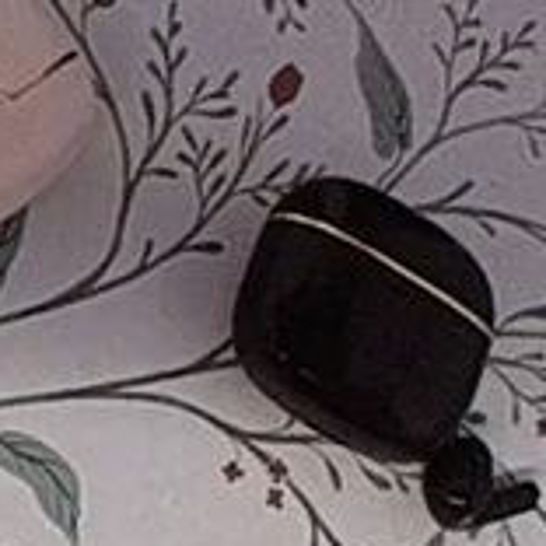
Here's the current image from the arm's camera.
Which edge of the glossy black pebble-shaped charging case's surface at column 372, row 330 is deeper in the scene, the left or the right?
the right edge
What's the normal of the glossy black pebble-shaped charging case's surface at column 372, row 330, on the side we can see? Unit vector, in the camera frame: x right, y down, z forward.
[0.32, 0.04, -0.95]
